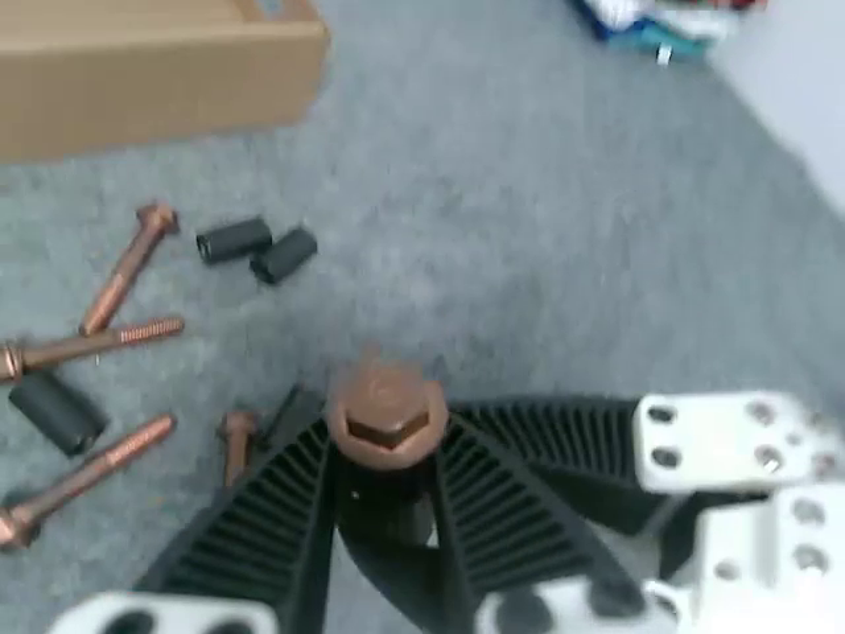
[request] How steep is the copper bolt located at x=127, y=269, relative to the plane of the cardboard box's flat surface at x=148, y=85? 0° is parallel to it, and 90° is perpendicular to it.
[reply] 46°
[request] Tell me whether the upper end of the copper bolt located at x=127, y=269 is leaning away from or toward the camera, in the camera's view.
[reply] away
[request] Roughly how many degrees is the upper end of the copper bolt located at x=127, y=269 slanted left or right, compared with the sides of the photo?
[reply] 32° right
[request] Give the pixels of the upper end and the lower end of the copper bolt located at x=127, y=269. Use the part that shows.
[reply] x=167, y=205 and x=86, y=336
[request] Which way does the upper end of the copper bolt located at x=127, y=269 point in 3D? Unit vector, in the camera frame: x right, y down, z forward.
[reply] x=0.25, y=-0.83, z=0.49
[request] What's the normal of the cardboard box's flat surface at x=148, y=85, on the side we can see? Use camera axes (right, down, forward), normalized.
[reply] x=0.46, y=0.85, z=-0.25
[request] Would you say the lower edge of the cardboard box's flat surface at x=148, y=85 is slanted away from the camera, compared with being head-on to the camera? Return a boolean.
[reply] true
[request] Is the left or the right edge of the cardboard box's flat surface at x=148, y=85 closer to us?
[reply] left
